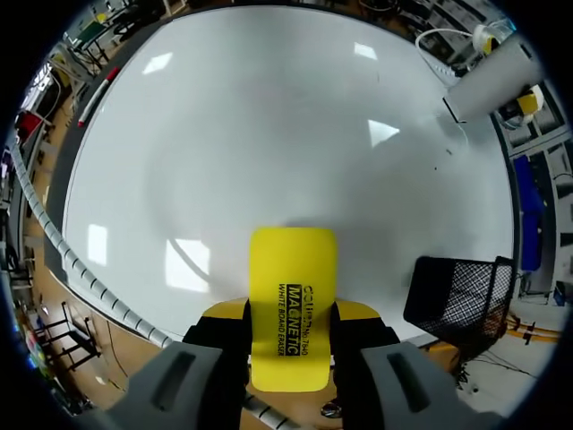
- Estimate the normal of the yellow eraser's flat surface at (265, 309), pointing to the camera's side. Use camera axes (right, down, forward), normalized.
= [0.05, -0.28, -0.96]
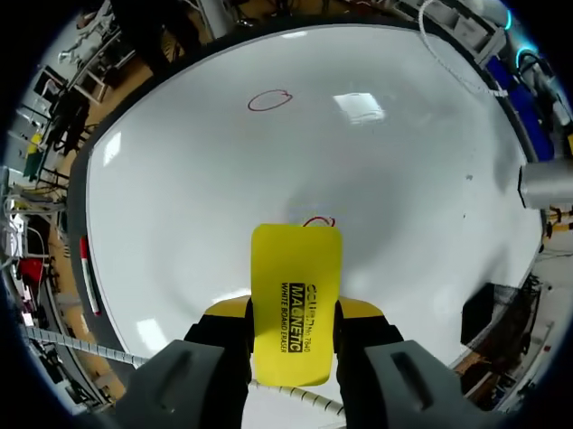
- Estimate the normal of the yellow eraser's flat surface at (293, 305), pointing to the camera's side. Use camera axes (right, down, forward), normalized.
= [-0.03, -0.16, -0.99]
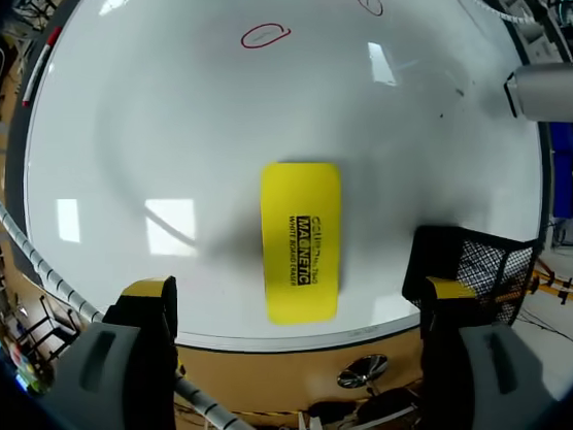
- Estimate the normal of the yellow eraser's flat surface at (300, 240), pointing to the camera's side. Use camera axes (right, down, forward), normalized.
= [0.06, 0.13, -0.99]
